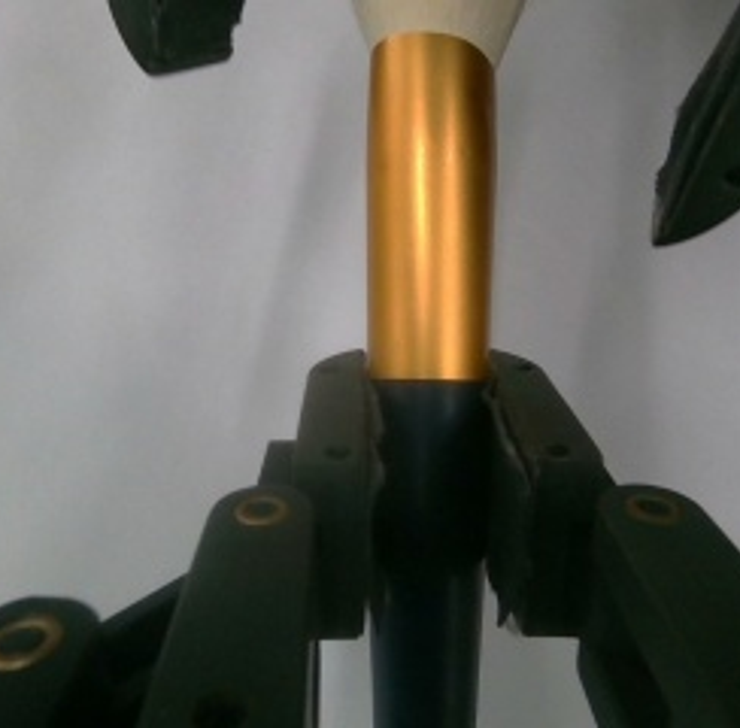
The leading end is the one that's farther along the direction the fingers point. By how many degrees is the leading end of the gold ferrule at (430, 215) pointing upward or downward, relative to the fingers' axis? 73 degrees upward
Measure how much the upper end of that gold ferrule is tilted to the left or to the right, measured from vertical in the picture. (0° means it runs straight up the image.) 1 degree to the right
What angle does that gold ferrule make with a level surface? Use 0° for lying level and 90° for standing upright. 21 degrees
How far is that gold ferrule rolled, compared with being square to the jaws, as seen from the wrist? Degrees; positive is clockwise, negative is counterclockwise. 1
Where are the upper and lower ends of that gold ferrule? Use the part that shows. (432, 33) and (427, 380)
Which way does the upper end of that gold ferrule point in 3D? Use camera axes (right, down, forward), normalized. (0.02, -1.00, 0.00)
